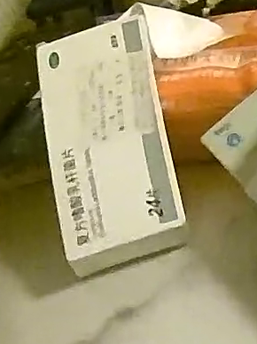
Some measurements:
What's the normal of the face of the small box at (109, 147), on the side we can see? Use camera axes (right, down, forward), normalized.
[-0.14, -0.40, -0.91]
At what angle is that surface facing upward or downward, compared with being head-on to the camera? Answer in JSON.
{"direction": "up", "degrees": 26}
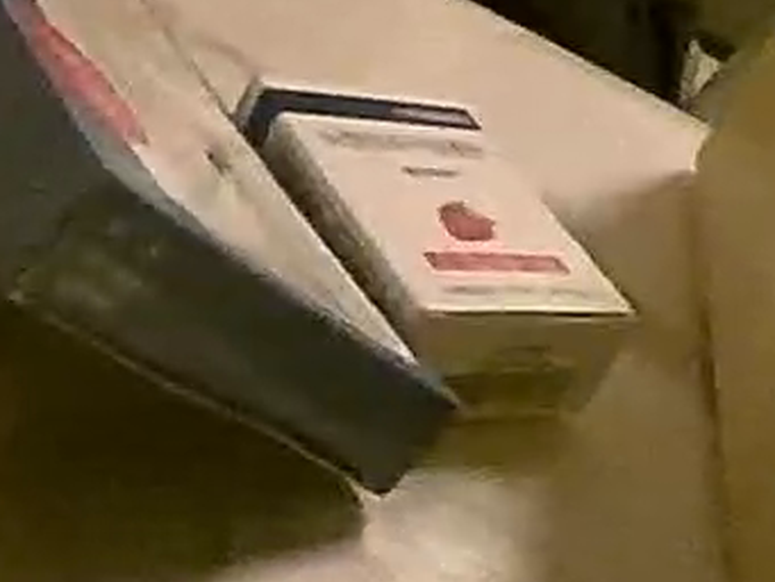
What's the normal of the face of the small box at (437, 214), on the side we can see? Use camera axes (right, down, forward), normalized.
[0.36, -0.79, -0.49]
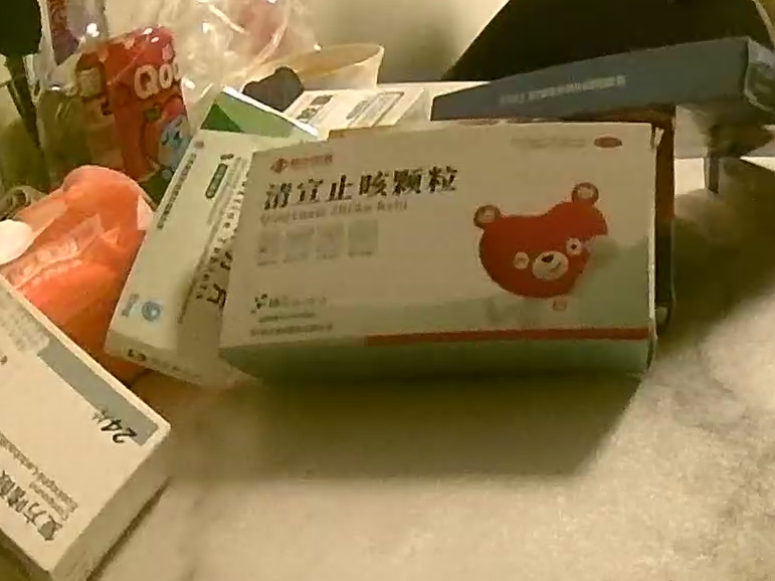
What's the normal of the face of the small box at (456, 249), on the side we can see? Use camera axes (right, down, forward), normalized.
[-0.29, -0.34, -0.89]
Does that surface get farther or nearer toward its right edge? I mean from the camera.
Nearer.
